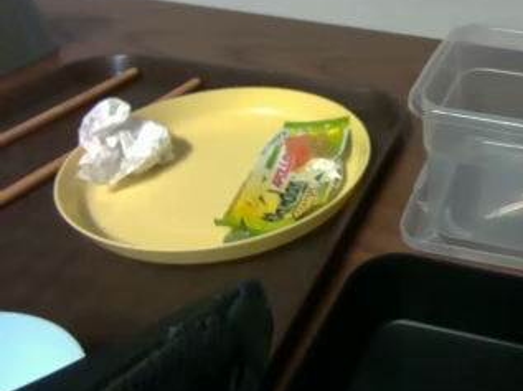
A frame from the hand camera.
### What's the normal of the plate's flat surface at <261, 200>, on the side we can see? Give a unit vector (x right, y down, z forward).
(-0.22, -0.75, -0.63)

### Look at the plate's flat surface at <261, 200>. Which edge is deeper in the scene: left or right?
Left.

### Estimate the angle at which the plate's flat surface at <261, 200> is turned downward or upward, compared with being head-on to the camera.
50 degrees up.

